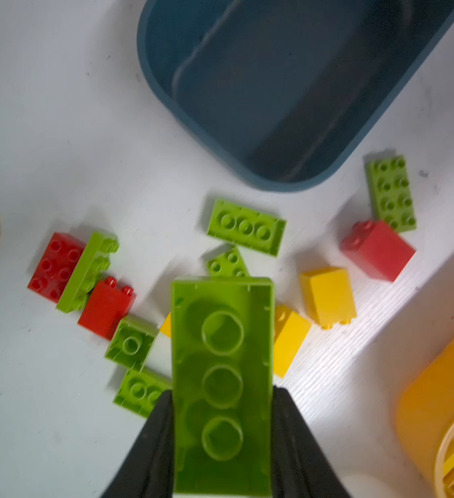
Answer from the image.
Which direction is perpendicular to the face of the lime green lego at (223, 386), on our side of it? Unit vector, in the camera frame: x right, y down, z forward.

[-0.04, 0.07, -1.00]

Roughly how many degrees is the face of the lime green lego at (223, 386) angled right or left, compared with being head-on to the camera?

3 deg left

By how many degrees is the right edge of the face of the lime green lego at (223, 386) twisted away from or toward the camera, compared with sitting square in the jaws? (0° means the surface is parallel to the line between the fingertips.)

3 deg toward

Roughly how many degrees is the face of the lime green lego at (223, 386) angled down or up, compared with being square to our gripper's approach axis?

23 deg up

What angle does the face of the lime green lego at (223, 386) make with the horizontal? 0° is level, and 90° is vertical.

6 deg

